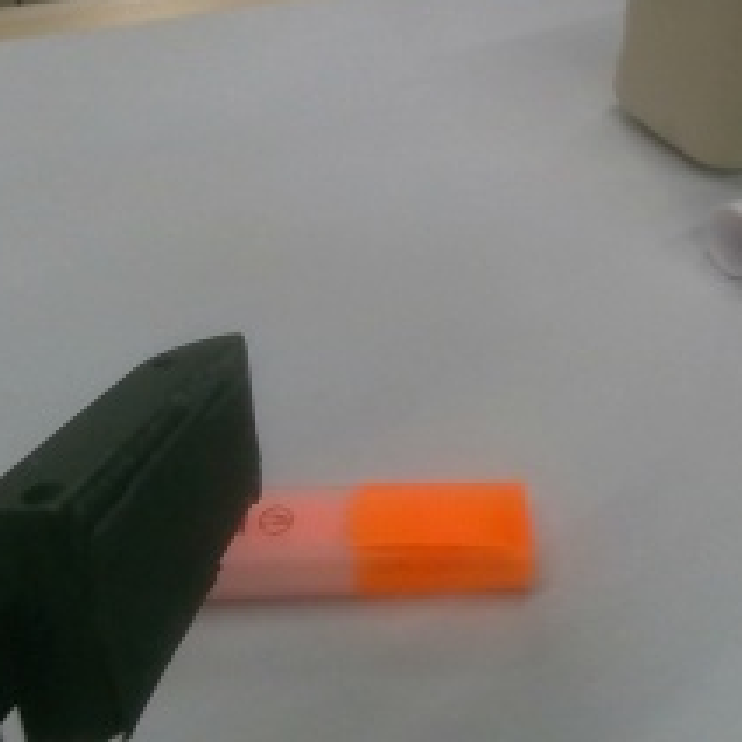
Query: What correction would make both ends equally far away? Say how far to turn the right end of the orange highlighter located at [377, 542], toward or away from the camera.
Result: Turn it 3 degrees away from the camera.
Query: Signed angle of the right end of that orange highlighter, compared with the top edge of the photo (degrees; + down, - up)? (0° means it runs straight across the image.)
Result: -5
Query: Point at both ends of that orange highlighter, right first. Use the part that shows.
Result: [532, 529] and [212, 555]
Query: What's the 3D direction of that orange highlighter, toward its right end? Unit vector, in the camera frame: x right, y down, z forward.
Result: x=1.00, y=-0.05, z=-0.04
